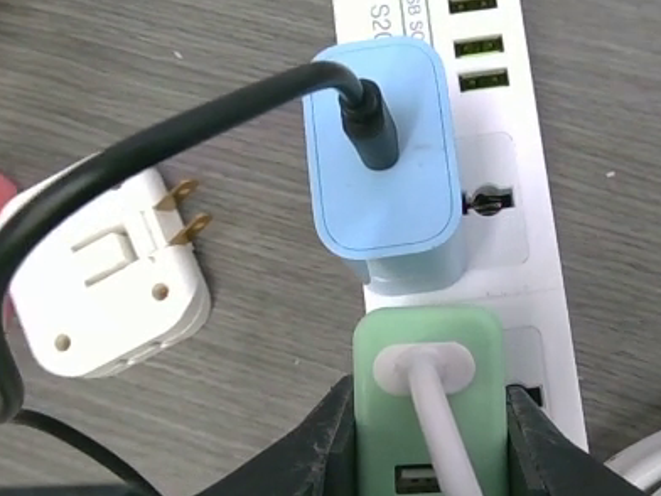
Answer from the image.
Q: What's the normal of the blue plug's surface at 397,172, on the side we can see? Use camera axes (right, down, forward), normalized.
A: x=-0.20, y=-0.24, z=-0.95
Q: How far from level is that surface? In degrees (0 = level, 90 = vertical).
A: 5 degrees.
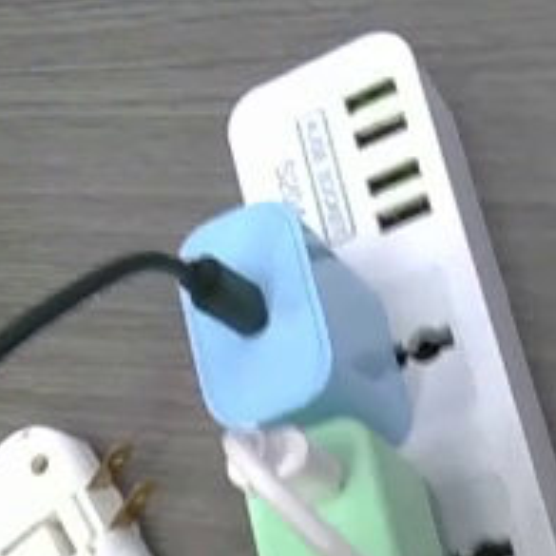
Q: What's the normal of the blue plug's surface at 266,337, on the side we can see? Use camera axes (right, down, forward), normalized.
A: x=-0.45, y=-0.37, z=-0.81
